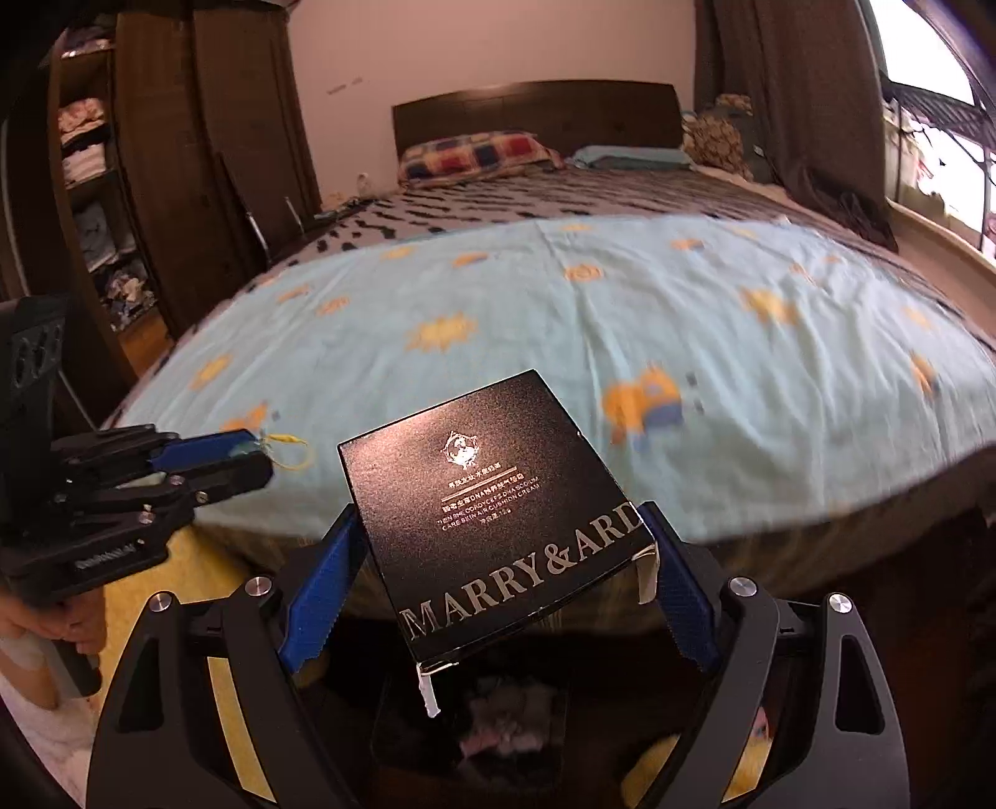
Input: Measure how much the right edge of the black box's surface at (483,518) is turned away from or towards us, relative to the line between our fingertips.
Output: Towards by 2 deg
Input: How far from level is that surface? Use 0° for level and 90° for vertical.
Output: 16 deg
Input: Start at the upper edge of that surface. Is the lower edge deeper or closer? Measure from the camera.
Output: Closer
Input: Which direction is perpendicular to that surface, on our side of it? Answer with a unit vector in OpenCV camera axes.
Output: x=-0.03, y=-0.60, z=-0.80
